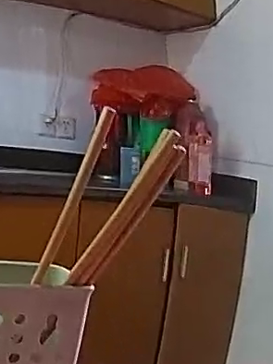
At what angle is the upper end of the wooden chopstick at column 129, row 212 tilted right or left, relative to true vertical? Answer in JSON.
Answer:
{"direction": "right", "degrees": 28}
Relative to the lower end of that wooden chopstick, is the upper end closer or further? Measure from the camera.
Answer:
Closer.
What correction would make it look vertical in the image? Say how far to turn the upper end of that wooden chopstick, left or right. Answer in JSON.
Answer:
{"turn": "left", "degrees": 34}
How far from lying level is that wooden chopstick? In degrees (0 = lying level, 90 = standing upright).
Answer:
61°.
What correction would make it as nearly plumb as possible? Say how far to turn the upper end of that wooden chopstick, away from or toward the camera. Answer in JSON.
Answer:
{"turn": "away", "degrees": 8}
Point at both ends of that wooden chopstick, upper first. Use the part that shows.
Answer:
column 179, row 135 and column 75, row 288
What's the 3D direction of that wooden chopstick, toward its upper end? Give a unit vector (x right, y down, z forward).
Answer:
(0.58, -0.80, -0.14)
